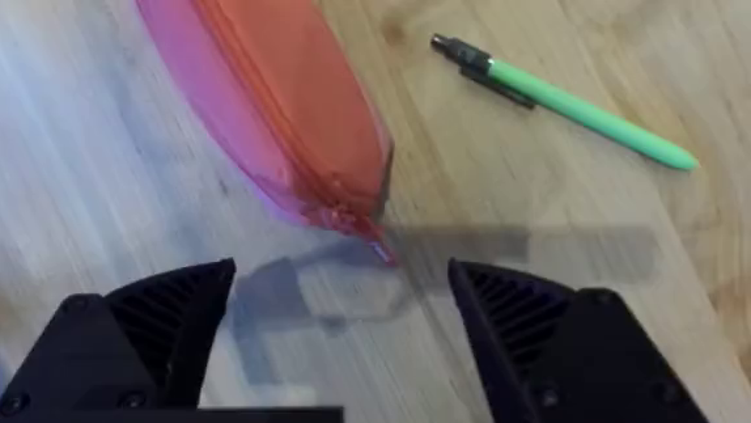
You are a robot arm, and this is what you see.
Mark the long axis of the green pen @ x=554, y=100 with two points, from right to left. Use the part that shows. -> x=698, y=165 and x=429, y=44
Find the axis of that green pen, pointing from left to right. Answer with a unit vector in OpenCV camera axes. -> [0.89, 0.45, -0.05]
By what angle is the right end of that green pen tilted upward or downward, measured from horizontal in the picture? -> down by 24 degrees
